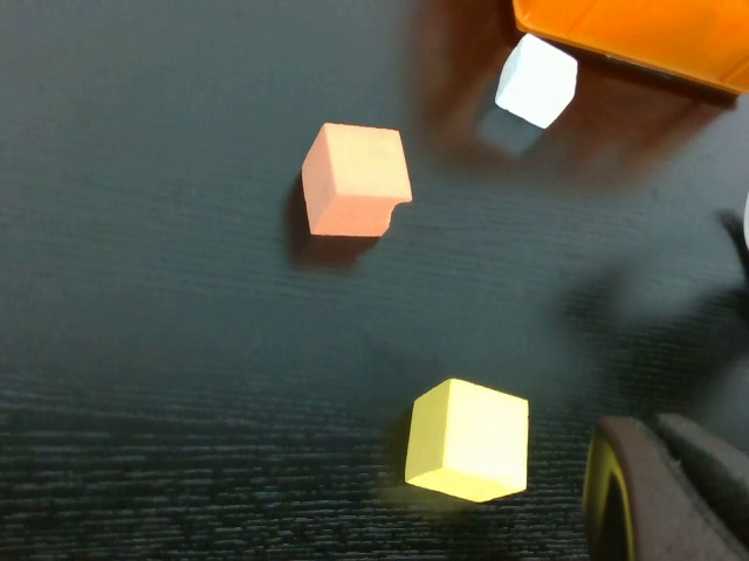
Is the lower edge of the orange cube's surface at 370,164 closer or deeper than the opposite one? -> closer
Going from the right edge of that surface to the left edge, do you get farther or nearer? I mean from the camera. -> nearer
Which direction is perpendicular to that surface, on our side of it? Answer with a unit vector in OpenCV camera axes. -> x=0.37, y=-0.43, z=-0.82
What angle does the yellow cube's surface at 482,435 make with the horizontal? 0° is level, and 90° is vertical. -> 0 deg
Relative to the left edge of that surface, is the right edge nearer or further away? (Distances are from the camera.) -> further away
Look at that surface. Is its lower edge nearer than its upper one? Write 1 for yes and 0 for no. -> 1
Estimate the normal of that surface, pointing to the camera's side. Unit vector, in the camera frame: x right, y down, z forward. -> x=0.37, y=-0.43, z=-0.82
